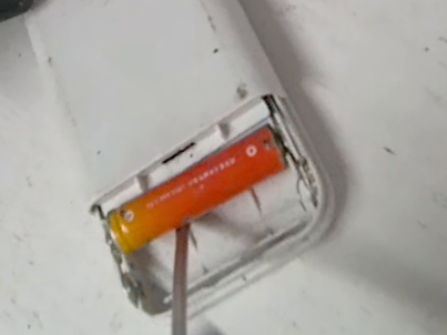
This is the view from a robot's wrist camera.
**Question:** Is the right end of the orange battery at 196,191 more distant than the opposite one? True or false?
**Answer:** False.

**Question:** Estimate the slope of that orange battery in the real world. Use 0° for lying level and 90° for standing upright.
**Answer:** 3 deg.

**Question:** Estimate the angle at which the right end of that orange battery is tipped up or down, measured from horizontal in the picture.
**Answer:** 29 deg up.

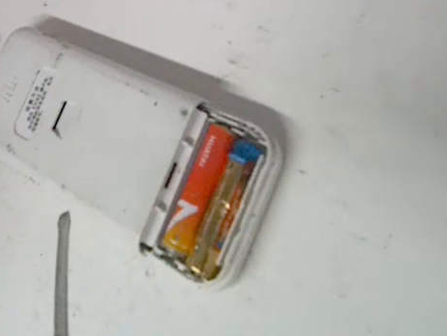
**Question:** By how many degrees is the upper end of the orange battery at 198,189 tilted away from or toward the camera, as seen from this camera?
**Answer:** 3 deg toward the camera.

